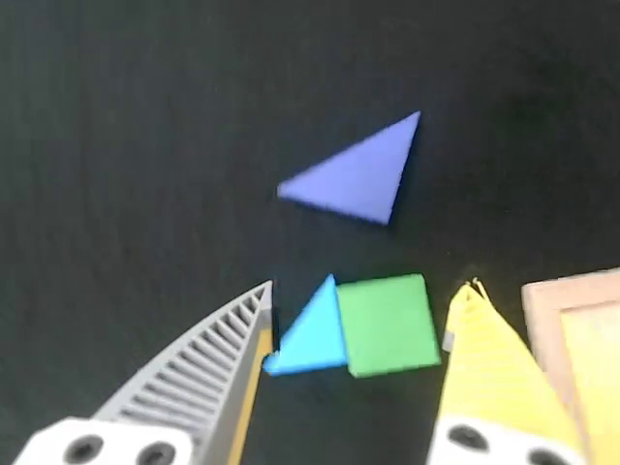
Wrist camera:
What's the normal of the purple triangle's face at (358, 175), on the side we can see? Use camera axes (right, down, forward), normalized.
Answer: [-0.09, -0.02, -1.00]
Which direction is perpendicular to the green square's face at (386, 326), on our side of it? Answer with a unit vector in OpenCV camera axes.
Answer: [-0.07, 0.00, -1.00]
